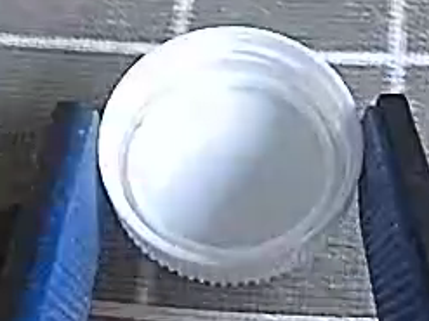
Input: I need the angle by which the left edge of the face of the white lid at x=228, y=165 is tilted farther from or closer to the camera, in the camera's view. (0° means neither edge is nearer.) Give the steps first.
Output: Normal (right, down, forward): x=-0.06, y=-0.15, z=-0.99
Result: 3° farther.
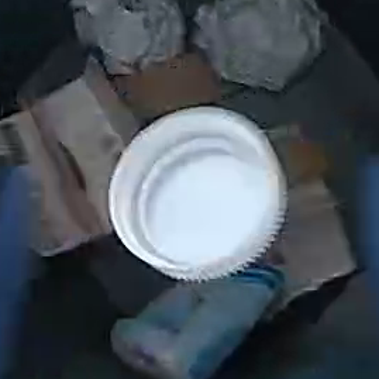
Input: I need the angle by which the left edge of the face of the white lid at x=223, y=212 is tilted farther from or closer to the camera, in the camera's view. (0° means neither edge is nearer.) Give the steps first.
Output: Normal (right, down, forward): x=0.02, y=-0.55, z=-0.84
Result: 3° closer.
